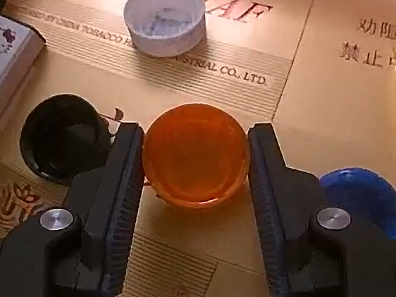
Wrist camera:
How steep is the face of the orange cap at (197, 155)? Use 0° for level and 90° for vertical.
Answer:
25°.
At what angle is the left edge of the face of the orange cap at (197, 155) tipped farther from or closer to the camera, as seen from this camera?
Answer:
Closer to the camera by 1°.
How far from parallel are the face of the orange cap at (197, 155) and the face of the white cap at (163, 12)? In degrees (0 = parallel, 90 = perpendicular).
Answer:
19°.
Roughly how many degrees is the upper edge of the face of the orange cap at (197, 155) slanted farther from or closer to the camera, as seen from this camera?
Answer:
Closer to the camera by 3°.
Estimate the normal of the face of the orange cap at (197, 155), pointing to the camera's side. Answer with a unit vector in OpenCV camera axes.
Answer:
x=0.02, y=0.04, z=-1.00
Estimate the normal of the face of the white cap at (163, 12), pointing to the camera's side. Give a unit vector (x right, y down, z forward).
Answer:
x=-0.15, y=-0.24, z=-0.96
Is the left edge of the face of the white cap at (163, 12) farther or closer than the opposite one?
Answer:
Farther.
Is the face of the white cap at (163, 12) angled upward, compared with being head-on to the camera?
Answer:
Yes.
